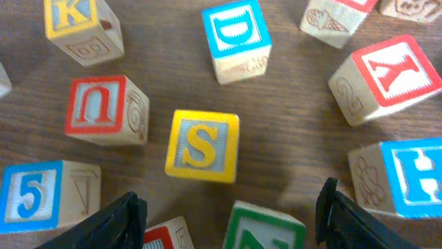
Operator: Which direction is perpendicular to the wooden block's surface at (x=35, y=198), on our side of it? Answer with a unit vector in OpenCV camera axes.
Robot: x=-0.07, y=-0.26, z=-0.96
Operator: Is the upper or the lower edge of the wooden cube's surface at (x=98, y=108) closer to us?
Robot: the lower edge
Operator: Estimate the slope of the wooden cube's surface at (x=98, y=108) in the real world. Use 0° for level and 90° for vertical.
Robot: 1°
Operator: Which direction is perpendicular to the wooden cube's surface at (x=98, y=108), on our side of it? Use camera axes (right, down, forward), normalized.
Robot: x=-0.06, y=-0.25, z=-0.97
